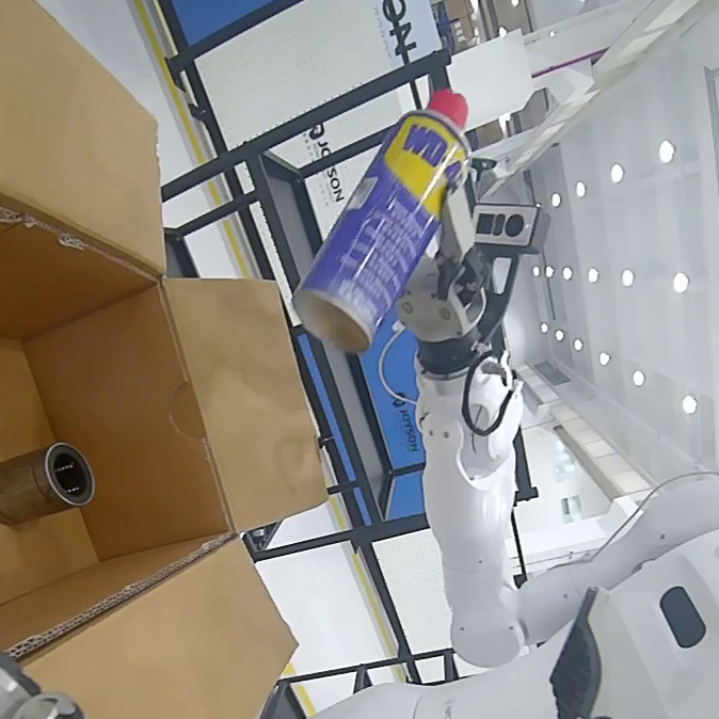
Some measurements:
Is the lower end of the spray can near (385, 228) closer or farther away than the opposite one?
Closer.
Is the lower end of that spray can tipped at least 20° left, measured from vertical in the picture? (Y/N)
Y
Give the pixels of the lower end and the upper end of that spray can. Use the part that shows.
(322, 339) and (462, 96)
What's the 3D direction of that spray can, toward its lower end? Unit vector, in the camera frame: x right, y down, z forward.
[-0.48, 0.81, -0.35]
